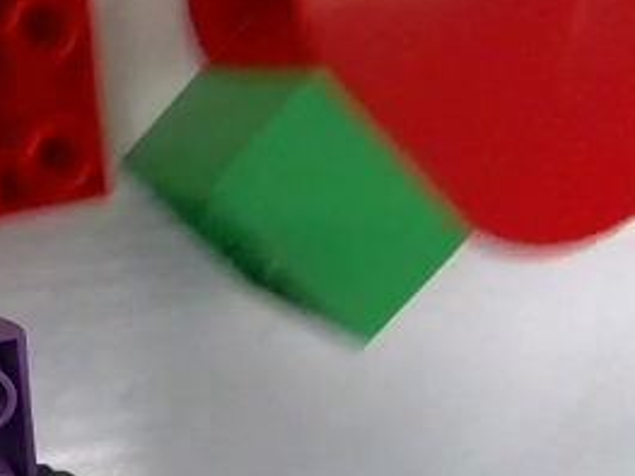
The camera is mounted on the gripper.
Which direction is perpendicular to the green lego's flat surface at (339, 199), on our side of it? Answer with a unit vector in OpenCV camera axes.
x=0.49, y=0.21, z=-0.85
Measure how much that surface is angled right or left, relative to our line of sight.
Right by 31 degrees.
